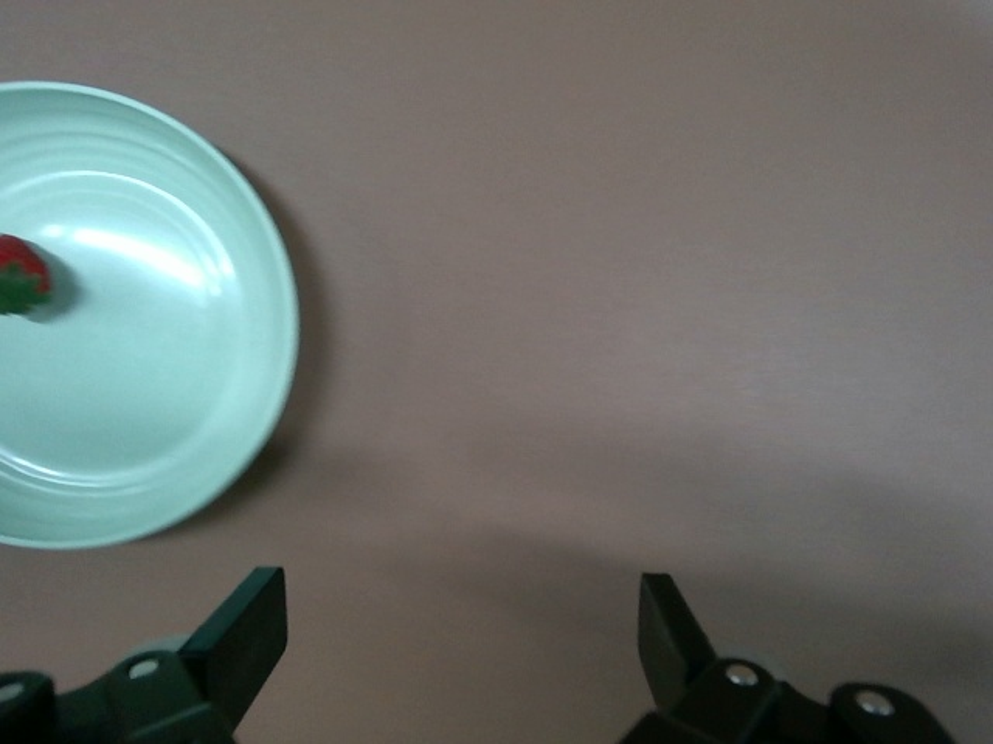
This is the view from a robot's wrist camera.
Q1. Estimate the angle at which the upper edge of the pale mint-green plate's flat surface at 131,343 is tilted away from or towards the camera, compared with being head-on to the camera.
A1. 0°

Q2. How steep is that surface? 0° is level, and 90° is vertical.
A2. 2°

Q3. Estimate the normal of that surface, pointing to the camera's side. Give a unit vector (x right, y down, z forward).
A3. [0.06, 0.04, -1.00]

